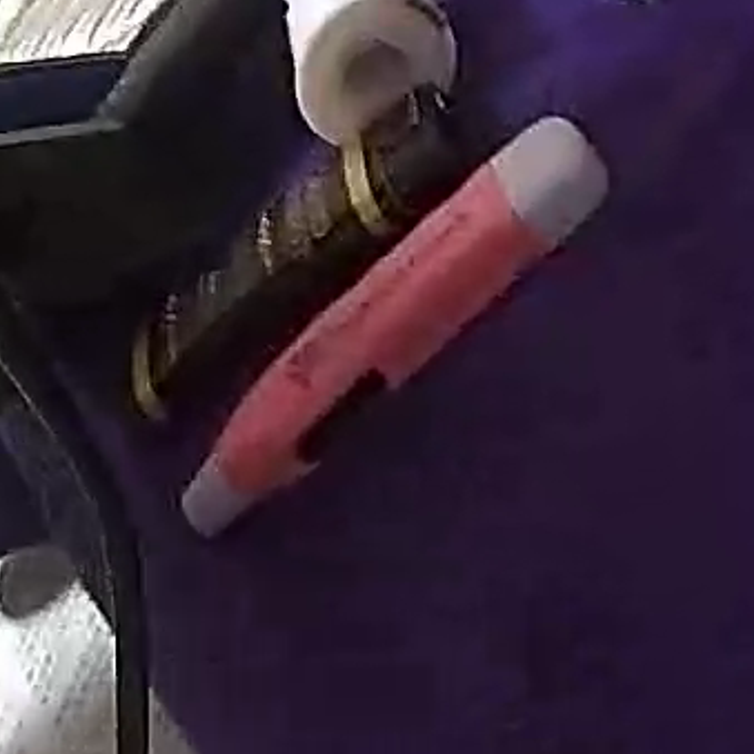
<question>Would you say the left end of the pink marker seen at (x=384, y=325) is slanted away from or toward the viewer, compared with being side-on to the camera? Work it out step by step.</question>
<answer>Ends: left (x=192, y=518); right (x=590, y=144)
Axis, right to left (right, down, forward): x=-0.74, y=0.62, z=0.27
Result: Away.</answer>
